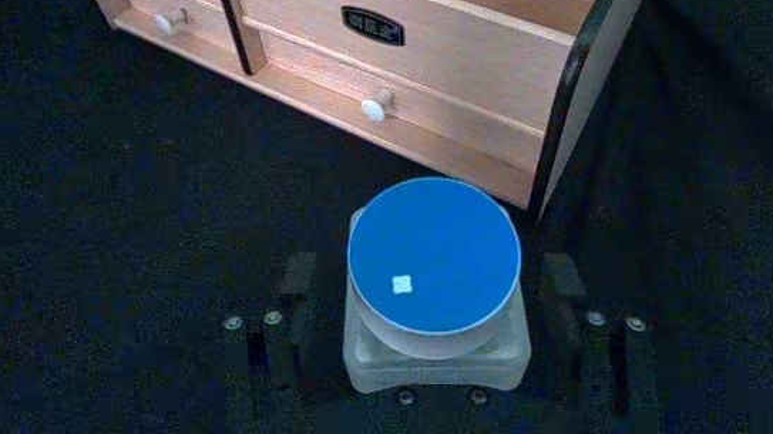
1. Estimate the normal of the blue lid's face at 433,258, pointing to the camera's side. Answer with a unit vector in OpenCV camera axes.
[-0.07, -0.49, -0.87]
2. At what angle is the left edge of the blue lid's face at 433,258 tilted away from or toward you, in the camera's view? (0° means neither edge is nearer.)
0°
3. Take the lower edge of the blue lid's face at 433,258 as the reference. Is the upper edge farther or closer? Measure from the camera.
farther
